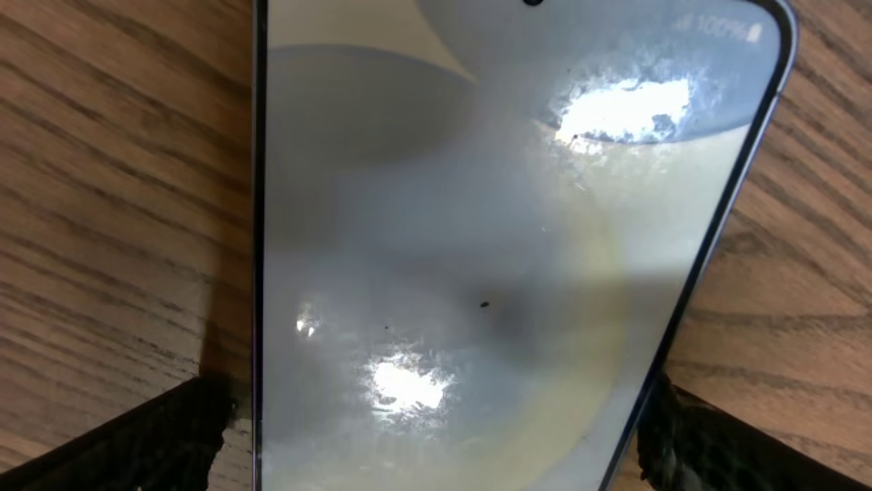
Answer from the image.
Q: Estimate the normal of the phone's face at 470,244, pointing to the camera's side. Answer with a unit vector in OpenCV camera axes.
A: [-0.01, 0.36, -0.93]
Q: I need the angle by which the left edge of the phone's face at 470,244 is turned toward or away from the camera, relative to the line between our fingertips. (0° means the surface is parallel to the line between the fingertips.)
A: 0°
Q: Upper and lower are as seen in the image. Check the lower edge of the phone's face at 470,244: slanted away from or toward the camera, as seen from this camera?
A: away
